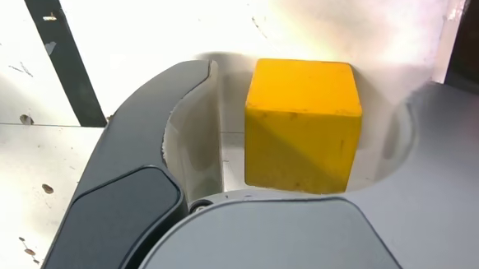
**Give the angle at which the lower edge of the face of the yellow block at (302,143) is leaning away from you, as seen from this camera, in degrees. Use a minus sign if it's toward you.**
36

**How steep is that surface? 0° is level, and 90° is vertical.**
4°

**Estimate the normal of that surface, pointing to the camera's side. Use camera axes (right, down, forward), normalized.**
[-0.18, 0.57, -0.80]

